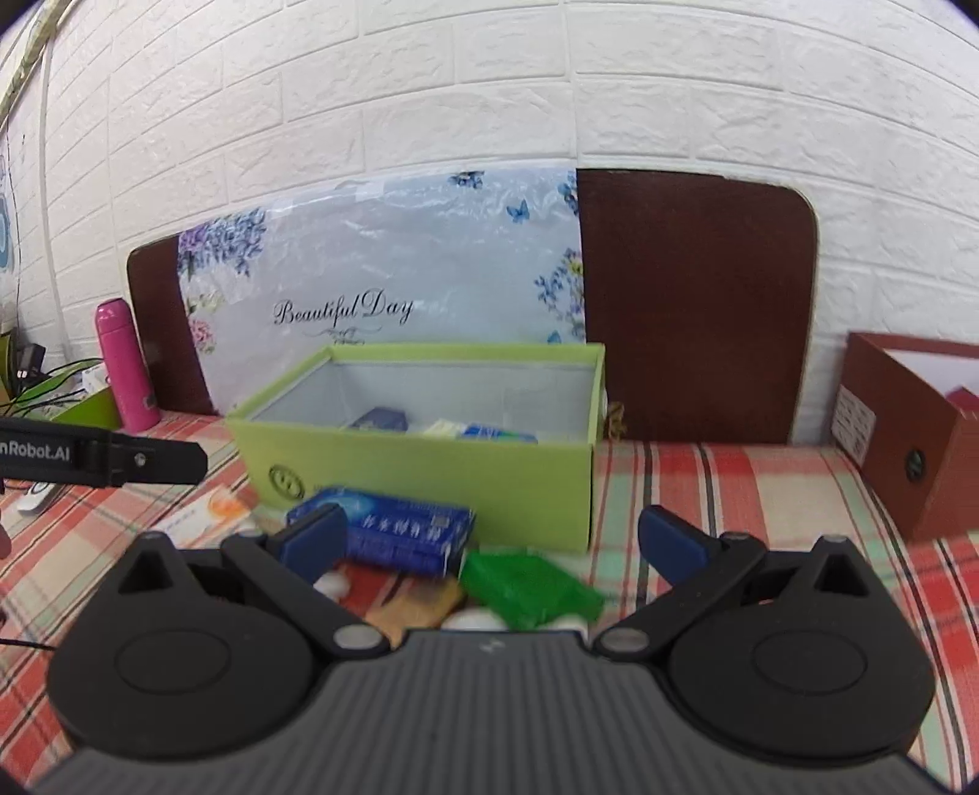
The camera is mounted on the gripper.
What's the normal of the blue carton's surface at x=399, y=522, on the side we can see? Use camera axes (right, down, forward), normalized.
[-0.03, -0.95, -0.30]
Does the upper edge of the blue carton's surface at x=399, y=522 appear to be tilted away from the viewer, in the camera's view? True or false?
true
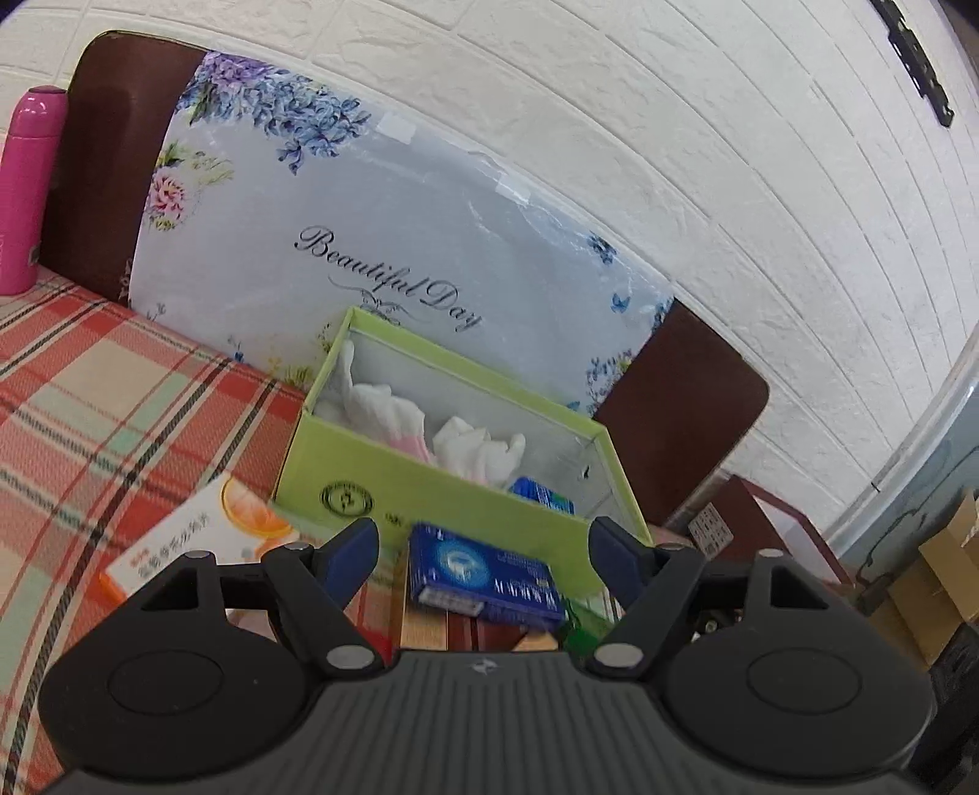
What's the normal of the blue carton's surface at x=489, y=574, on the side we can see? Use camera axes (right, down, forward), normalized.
[0.51, -0.80, -0.31]
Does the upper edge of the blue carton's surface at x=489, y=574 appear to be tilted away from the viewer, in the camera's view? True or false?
true
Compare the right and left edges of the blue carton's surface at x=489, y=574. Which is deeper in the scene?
right
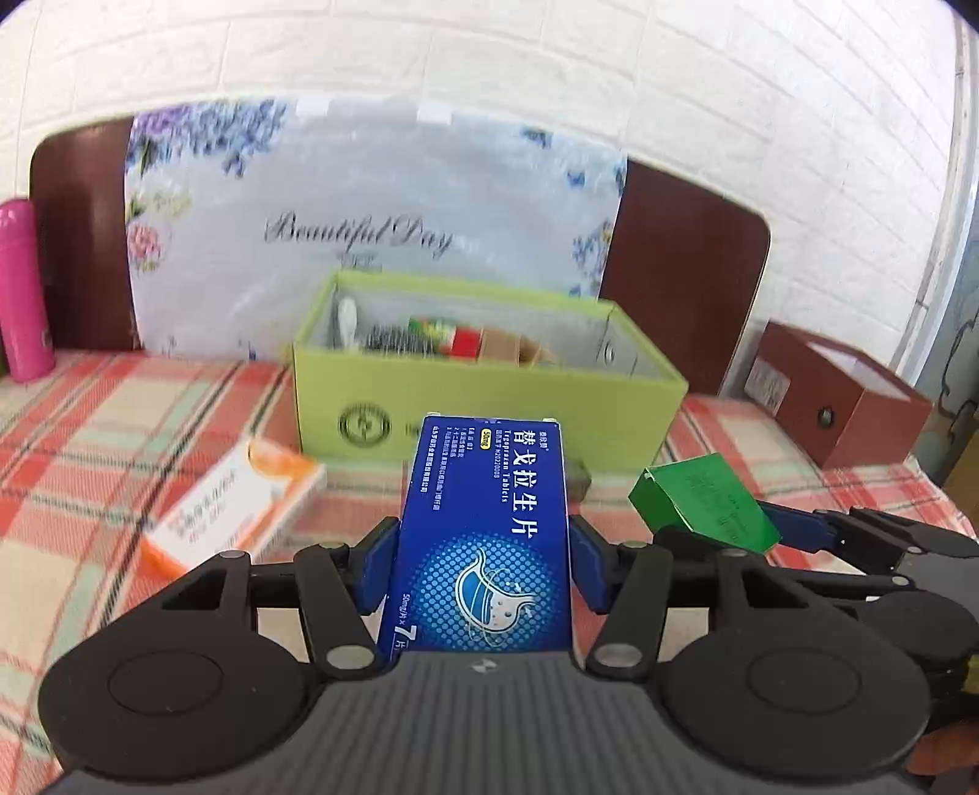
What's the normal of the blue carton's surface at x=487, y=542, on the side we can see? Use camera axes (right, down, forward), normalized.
[0.01, -0.77, -0.64]
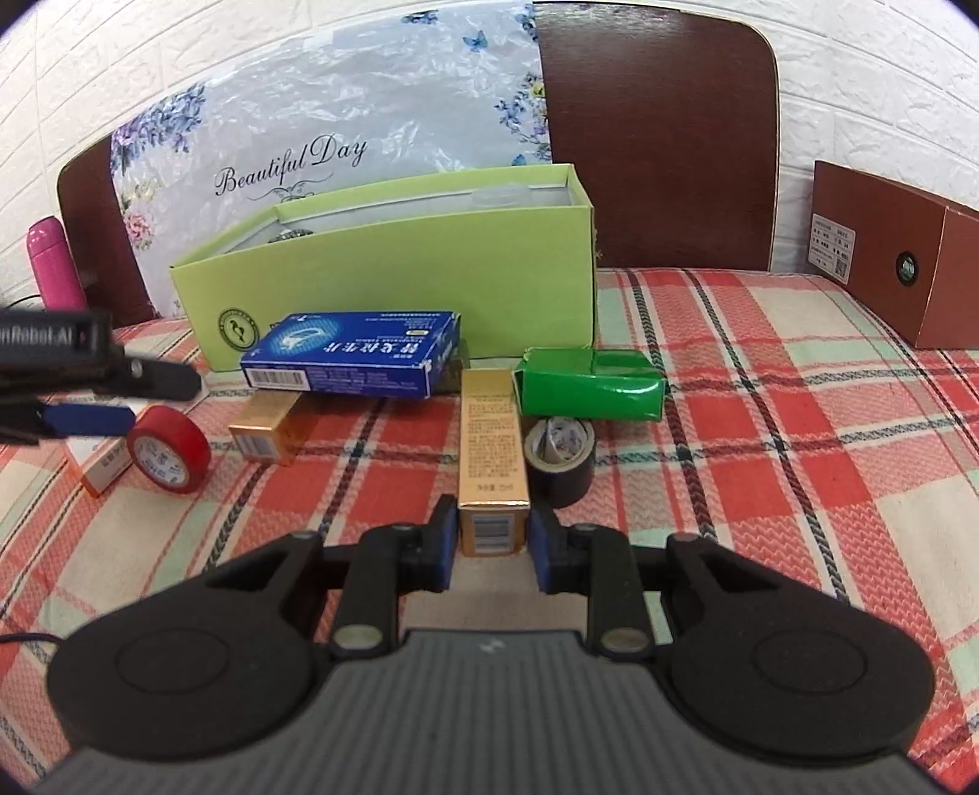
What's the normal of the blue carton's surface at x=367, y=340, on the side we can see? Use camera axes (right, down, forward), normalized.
[-0.08, -0.80, -0.60]
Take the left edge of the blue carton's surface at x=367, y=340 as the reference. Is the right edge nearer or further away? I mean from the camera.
nearer
